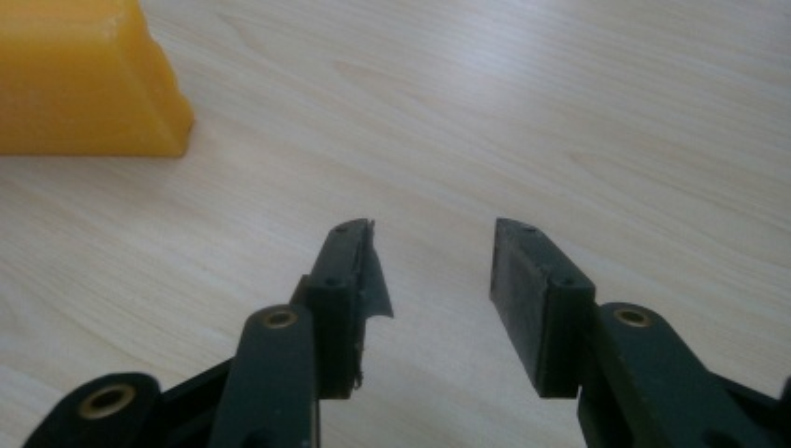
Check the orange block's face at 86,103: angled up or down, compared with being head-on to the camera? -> Down.
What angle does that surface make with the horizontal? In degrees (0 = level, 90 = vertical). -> 88°.
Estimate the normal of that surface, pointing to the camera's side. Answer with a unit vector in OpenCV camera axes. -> [0.06, 0.87, -0.49]
